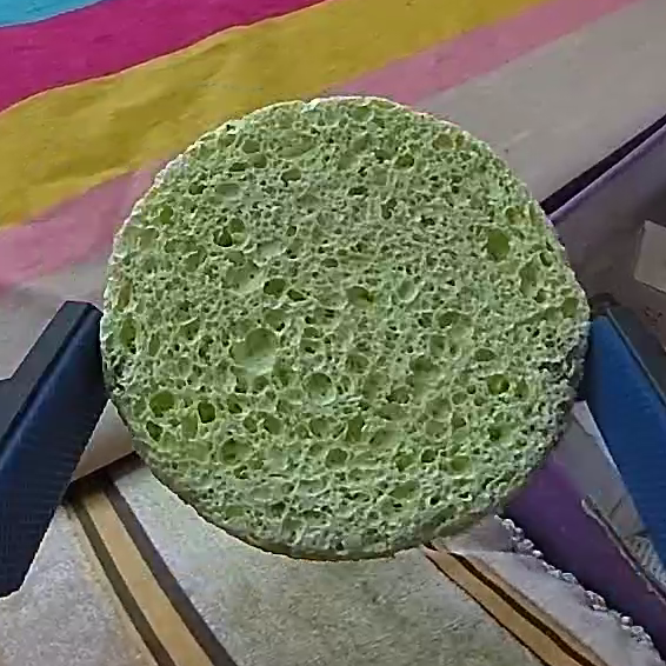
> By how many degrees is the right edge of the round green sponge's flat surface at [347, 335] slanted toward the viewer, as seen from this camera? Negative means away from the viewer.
-4
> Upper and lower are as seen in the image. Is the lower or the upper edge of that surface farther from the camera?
the upper edge
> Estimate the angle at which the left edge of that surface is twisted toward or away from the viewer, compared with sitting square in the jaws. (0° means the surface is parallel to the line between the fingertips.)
toward the viewer by 3°
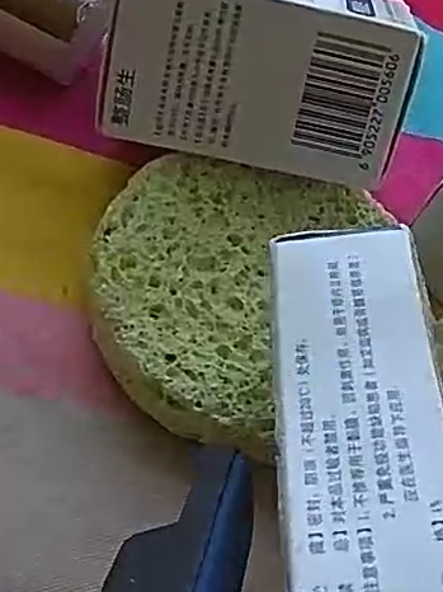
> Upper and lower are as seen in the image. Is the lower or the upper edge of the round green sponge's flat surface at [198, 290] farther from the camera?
the upper edge
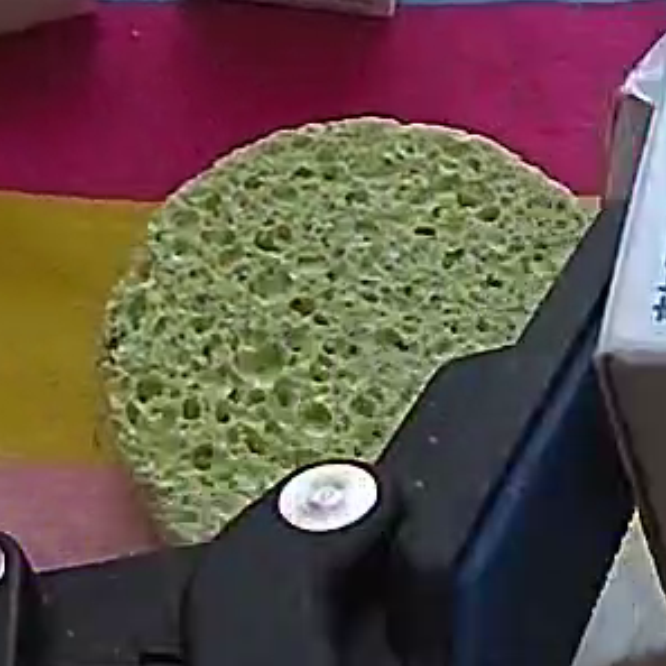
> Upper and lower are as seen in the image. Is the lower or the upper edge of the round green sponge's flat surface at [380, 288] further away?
the upper edge
